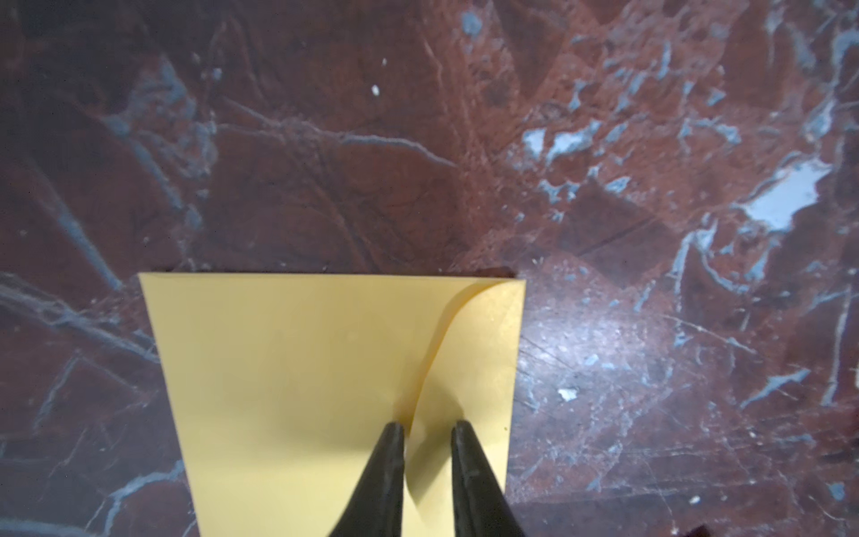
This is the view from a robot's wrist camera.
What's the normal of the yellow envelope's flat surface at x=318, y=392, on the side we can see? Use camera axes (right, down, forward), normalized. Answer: (-0.01, 0.25, -0.97)
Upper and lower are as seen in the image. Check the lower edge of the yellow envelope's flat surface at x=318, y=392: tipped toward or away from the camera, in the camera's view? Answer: away
